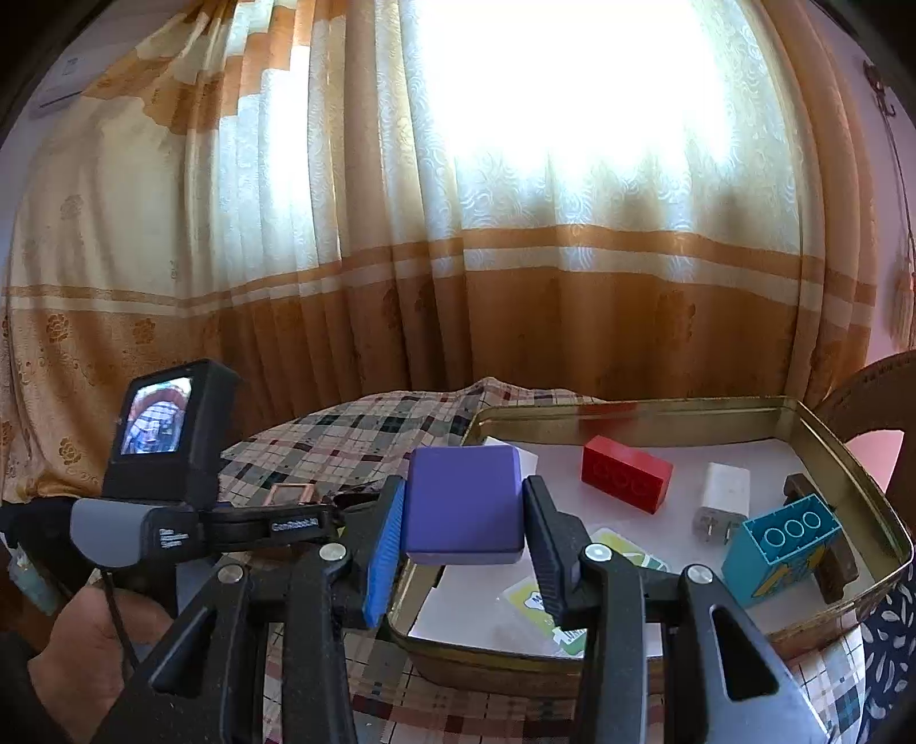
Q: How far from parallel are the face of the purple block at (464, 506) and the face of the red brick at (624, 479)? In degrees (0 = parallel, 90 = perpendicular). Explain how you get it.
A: Normal (right, down, forward): x=-0.09, y=-0.66, z=-0.74
Other normal: x=-0.78, y=0.30, z=-0.55
Result: 74 degrees
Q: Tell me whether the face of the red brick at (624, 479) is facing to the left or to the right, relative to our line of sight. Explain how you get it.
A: Normal (right, down, forward): x=-0.78, y=0.30, z=-0.55
Result: left
